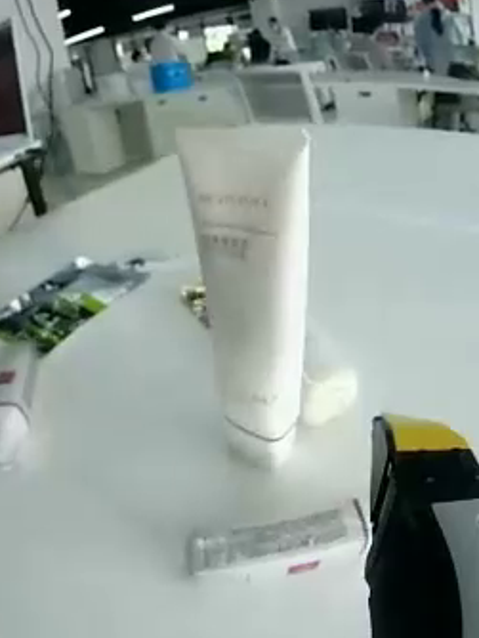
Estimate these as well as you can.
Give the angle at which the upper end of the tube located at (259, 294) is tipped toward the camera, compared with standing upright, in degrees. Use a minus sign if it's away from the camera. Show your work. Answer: Ends: upper (244, 123); lower (259, 465)
Axis, lower to upper (right, down, forward): (-0.06, -0.83, -0.55)
Up: (-0.09, -0.80, -0.59)
Result: -3
